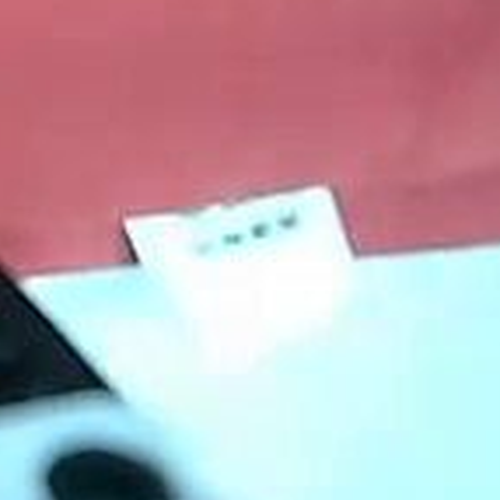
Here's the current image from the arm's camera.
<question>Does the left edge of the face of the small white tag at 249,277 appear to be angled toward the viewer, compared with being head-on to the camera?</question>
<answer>yes</answer>
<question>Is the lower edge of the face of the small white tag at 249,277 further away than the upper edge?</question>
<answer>yes</answer>
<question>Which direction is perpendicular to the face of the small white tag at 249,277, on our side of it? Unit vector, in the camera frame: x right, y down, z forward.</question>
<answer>[0.33, 0.58, -0.74]</answer>
